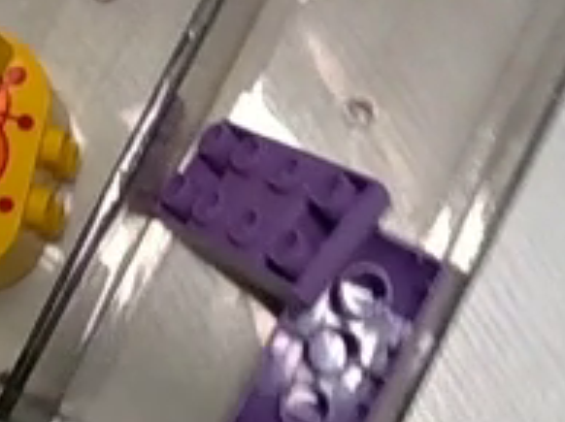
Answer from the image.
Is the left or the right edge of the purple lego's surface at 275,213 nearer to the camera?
The right edge.
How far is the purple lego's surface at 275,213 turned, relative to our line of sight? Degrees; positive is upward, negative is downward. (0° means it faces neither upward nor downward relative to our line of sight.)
17
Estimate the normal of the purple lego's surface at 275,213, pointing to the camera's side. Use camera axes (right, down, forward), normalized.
(-0.14, -0.29, -0.95)
